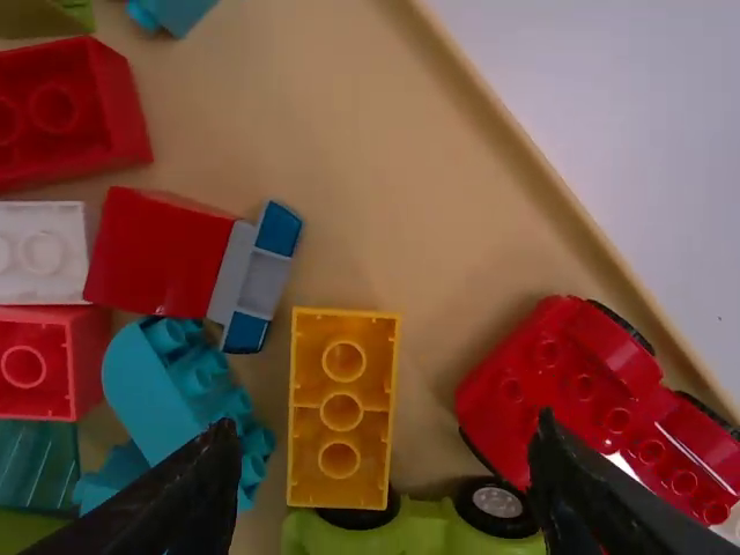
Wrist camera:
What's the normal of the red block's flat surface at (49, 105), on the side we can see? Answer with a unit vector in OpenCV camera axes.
[0.06, 0.20, -0.98]
